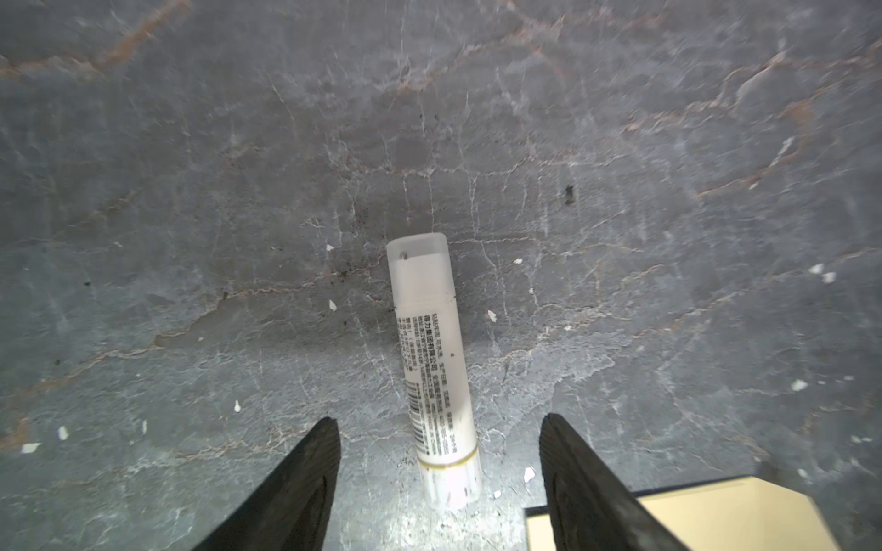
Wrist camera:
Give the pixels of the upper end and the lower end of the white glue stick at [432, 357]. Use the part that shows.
[413, 235] and [456, 509]

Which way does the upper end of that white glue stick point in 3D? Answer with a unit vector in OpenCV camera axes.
[-0.17, -0.99, -0.02]

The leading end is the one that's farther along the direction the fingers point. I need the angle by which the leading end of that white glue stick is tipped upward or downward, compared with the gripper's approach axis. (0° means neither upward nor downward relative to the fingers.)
Up by 62 deg

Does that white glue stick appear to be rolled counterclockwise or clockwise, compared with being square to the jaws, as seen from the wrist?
CCW

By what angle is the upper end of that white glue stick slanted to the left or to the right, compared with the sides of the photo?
Left by 9 deg

